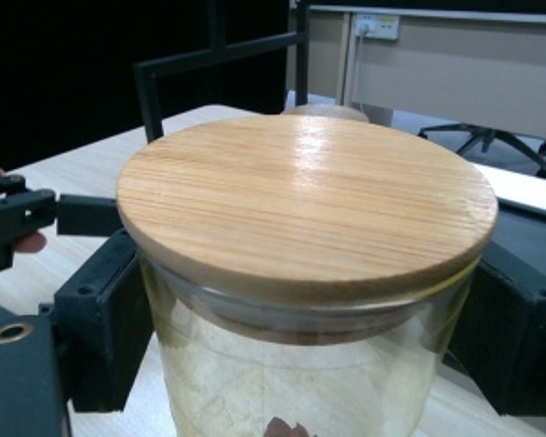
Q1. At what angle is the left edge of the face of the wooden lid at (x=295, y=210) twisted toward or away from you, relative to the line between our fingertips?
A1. 0°

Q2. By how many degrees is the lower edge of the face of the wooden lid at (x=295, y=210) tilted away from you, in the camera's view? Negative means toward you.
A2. -56

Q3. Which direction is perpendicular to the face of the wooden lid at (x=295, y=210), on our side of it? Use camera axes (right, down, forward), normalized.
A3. (0.03, -0.82, -0.58)

